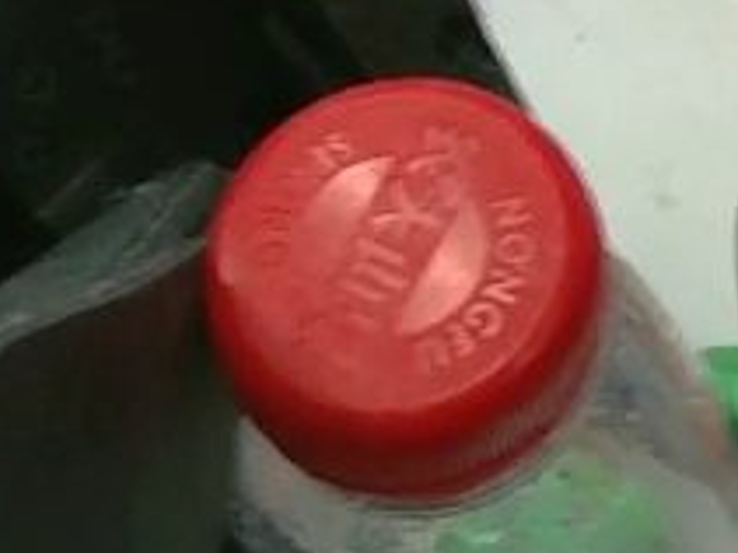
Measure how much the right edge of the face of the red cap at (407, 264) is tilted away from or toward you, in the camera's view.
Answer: Toward me by 14°.
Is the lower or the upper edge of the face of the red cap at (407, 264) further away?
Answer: The upper edge.
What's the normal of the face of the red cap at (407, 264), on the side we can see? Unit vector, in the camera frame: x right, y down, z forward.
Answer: (-0.25, -0.34, -0.91)
